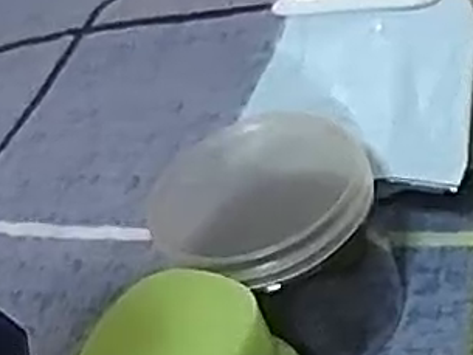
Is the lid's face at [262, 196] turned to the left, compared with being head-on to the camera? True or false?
true
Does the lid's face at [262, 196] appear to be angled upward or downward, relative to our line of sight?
upward
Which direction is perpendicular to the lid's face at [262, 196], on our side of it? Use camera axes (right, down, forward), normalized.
(-0.32, -0.75, -0.58)
